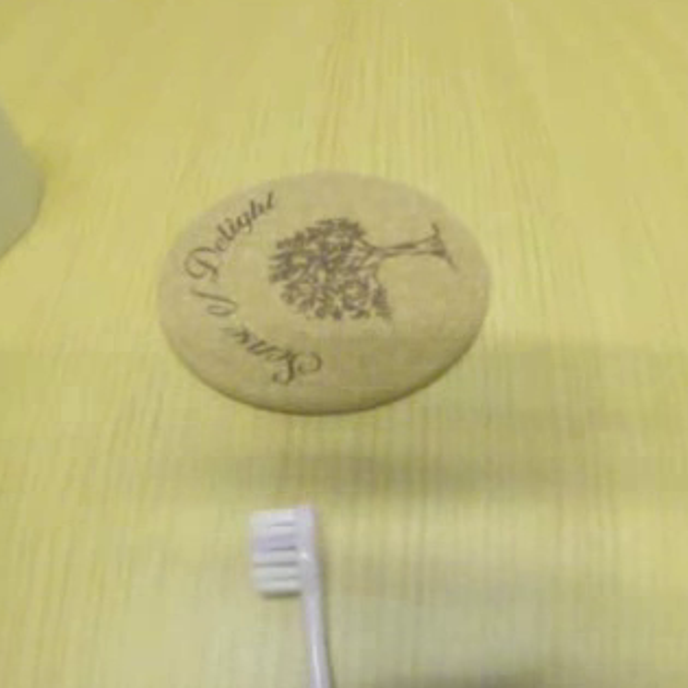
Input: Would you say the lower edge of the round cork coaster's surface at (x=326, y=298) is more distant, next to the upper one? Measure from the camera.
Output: No
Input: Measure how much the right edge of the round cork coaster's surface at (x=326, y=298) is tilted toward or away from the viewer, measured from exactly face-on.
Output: 2° toward the viewer
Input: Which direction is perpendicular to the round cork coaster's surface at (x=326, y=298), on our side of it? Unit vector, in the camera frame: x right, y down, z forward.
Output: (-0.01, -0.55, -0.84)
